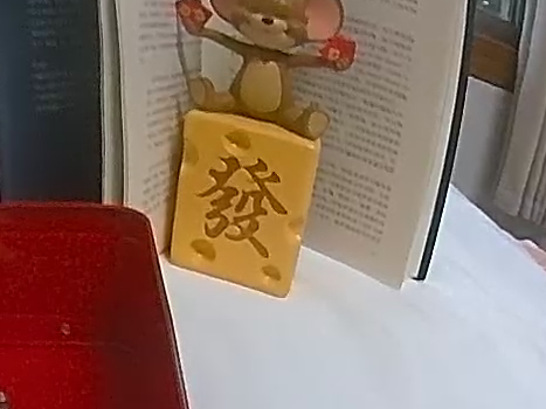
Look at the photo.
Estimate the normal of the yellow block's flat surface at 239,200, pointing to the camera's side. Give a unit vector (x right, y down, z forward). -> [-0.13, 0.23, -0.96]
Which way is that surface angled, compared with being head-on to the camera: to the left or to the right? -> left
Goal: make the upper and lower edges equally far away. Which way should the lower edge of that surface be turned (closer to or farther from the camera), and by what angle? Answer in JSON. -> {"turn": "closer", "degrees": 14}
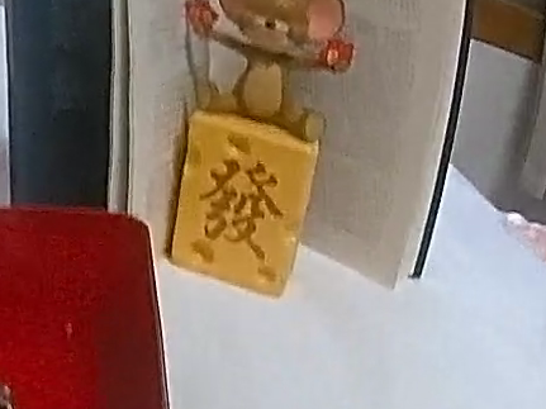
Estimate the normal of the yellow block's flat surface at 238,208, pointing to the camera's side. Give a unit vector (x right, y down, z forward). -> [-0.15, 0.25, -0.96]
